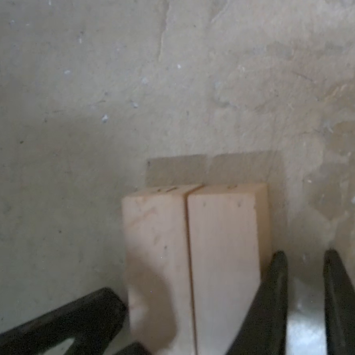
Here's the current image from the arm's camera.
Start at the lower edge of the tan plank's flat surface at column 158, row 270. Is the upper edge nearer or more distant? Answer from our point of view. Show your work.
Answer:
Normal (right, down, forward): [-0.56, 0.17, -0.81]
Result: nearer
